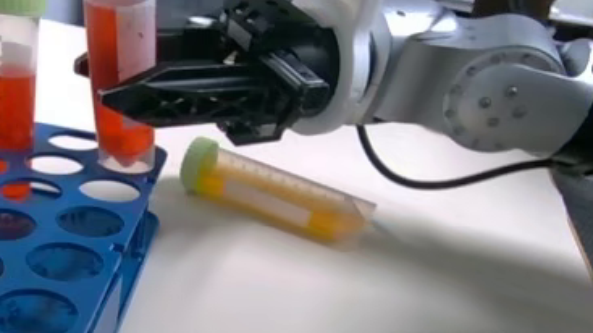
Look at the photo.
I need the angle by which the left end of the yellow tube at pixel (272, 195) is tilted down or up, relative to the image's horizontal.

Up by 20 deg.

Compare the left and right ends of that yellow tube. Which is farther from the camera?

The left end.

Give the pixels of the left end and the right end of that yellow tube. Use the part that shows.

(182, 162) and (364, 230)

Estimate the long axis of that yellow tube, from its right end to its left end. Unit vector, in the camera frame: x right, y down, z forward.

x=-0.92, y=-0.35, z=0.15

